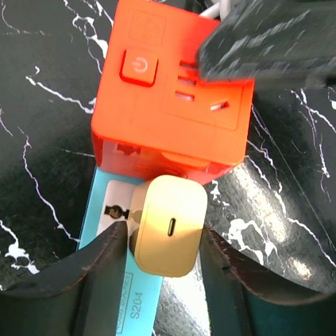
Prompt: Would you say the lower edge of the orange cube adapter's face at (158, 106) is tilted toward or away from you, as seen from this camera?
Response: toward

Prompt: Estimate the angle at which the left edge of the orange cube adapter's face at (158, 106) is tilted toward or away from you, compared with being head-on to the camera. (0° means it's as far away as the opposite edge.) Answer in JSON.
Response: {"direction": "toward", "degrees": 9}

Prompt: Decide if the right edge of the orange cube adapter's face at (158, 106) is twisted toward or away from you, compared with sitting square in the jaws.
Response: away

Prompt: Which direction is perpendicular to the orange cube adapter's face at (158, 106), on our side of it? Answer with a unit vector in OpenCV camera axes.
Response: x=0.18, y=-0.18, z=-0.97

